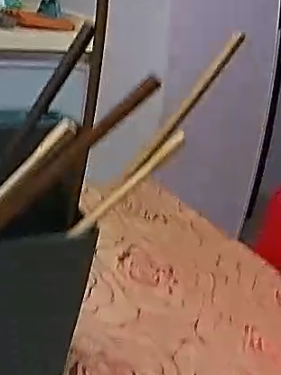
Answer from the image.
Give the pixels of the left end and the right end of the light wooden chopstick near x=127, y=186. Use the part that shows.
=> x=70, y=237 and x=183, y=133
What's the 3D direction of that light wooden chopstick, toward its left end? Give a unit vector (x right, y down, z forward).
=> x=-0.75, y=0.64, z=0.17
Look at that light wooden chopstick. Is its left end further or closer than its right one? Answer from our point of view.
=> Further
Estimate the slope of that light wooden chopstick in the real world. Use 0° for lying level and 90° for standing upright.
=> 53 degrees
